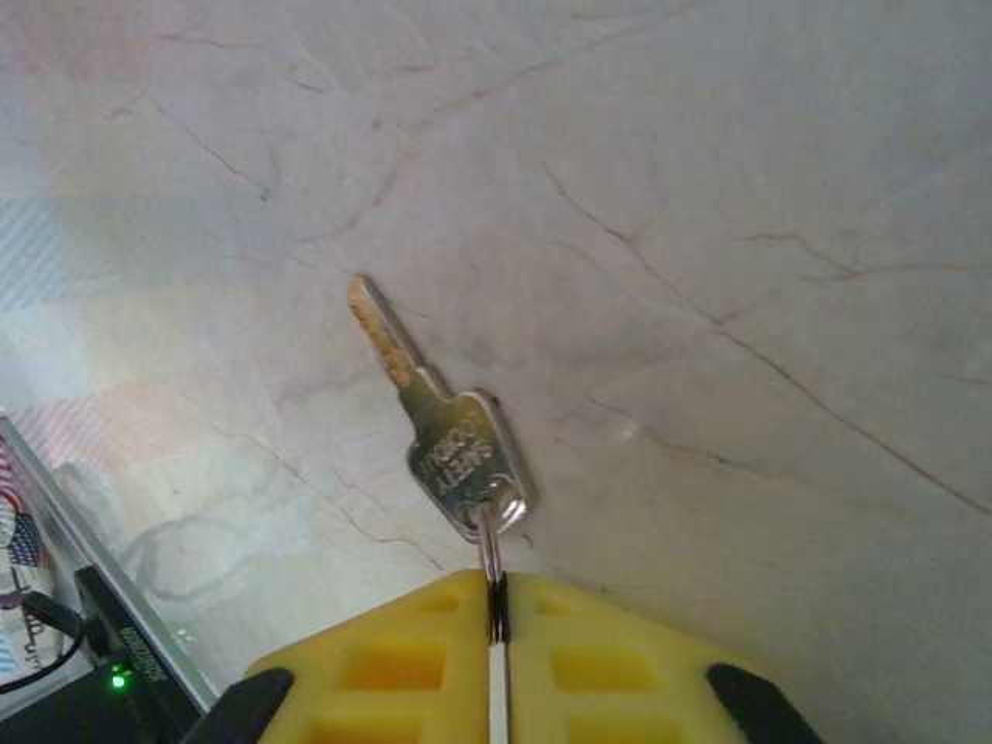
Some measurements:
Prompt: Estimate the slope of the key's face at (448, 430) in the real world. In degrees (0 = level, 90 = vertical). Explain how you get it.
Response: Normal (right, down, forward): x=-0.66, y=0.18, z=-0.72
Up: x=-0.66, y=0.26, z=-0.71
Result: 4 degrees

